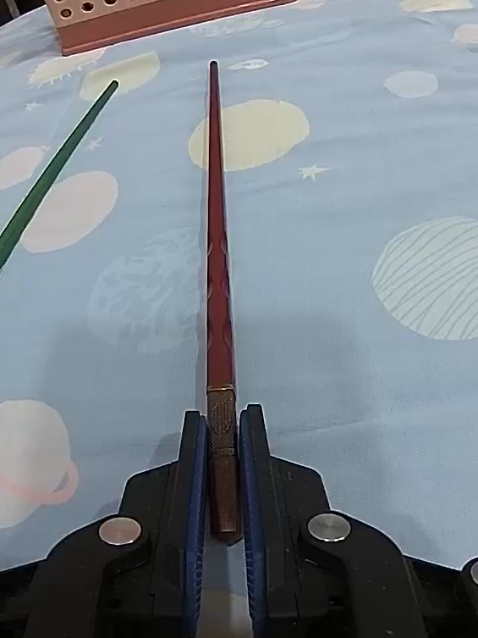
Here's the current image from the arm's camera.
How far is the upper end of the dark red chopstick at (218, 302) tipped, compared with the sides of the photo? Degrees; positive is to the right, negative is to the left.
-1
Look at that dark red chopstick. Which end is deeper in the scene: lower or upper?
the upper end
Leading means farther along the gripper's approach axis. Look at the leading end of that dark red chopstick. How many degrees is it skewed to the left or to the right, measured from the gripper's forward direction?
to the left by 2 degrees
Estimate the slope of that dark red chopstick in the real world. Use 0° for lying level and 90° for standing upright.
1 degree
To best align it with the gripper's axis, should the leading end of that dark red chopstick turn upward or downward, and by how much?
turn it downward by 33 degrees
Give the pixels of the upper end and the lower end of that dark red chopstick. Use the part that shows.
(213, 61) and (225, 543)
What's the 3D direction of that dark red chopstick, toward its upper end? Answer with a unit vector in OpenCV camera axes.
(-0.04, -0.77, 0.64)
